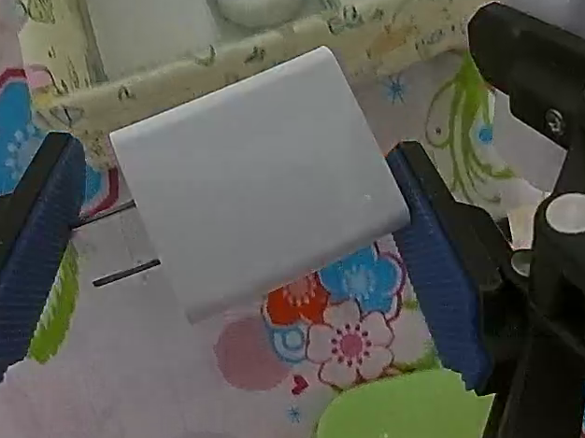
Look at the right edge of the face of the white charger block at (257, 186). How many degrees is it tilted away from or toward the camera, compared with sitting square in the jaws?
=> 1 degree toward
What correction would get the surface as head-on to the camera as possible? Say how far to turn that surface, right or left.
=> turn it 3 degrees left
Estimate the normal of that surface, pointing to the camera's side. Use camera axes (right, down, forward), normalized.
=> (0.11, 0.01, -0.99)
